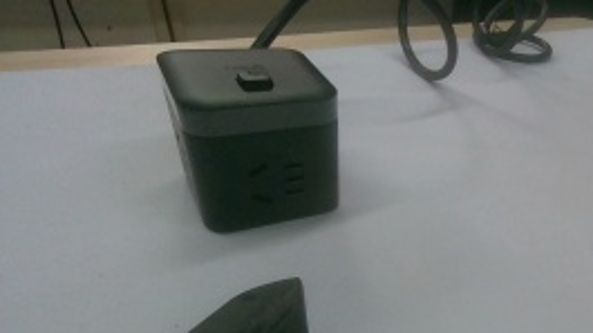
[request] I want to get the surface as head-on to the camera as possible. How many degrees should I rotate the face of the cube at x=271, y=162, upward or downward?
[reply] turn it 29 deg up
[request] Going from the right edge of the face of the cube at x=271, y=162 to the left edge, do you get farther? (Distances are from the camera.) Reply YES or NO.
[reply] NO
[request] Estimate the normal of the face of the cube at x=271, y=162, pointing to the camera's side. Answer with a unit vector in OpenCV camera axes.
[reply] (0.27, 0.47, -0.84)
